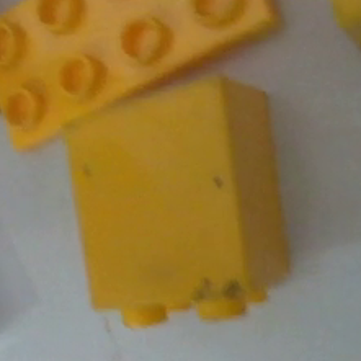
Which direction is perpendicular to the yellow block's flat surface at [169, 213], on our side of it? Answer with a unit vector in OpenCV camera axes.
[-0.34, 0.01, -0.94]

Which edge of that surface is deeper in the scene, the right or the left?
left

